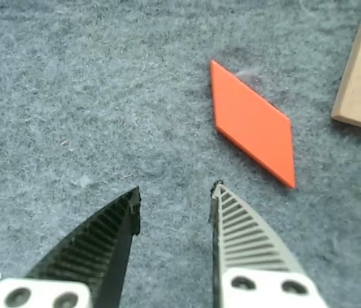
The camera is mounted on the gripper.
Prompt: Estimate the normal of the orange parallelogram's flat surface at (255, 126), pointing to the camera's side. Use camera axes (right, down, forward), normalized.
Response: (-0.04, -0.02, -1.00)

